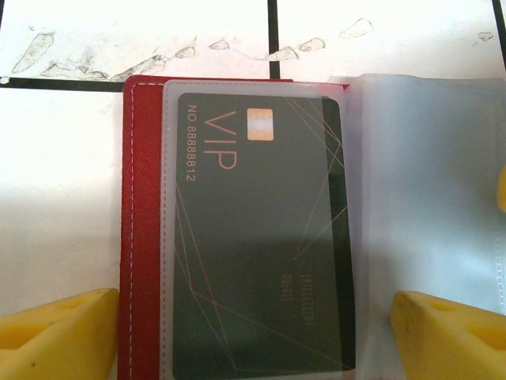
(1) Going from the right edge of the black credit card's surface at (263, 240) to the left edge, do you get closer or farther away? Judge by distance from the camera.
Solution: Closer.
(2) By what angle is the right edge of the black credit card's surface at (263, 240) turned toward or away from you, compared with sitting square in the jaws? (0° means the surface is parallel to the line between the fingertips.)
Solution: 7° away.
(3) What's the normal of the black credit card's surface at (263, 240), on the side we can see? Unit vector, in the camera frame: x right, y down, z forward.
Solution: [0.11, -0.19, -0.98]
